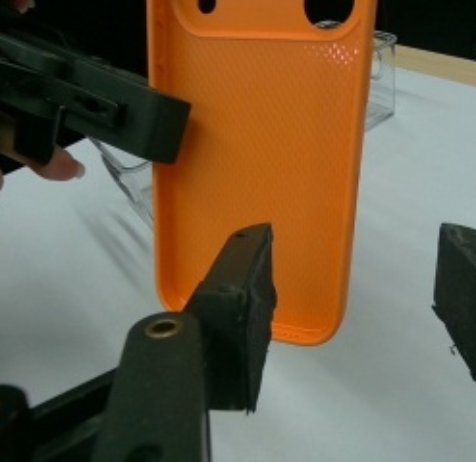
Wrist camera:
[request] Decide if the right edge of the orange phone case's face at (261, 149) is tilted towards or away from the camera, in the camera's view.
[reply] towards
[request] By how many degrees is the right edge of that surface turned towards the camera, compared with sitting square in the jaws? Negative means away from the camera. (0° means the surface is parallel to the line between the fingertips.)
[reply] 17
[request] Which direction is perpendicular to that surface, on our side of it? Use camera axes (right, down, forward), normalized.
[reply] x=-0.47, y=0.20, z=-0.86
